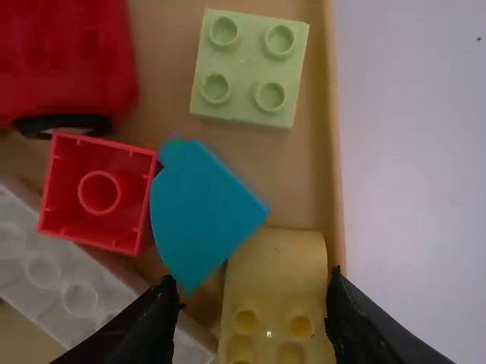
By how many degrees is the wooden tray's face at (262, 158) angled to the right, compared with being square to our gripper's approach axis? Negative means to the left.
-2
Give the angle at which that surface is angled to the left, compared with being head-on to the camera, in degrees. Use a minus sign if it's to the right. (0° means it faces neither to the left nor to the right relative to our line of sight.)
0
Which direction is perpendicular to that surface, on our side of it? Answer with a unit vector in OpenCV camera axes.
x=-0.06, y=0.06, z=-1.00
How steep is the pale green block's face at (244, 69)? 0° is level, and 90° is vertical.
1°.
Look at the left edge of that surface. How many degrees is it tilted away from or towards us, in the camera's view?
3° away from us.
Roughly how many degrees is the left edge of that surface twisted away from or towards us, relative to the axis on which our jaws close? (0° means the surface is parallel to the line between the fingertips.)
2° away from us.
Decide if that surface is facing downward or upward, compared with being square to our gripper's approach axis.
Upward.
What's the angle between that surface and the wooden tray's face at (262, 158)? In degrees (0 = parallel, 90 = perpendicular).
1°.
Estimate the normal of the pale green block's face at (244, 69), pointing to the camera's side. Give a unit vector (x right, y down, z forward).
x=-0.05, y=0.05, z=-1.00
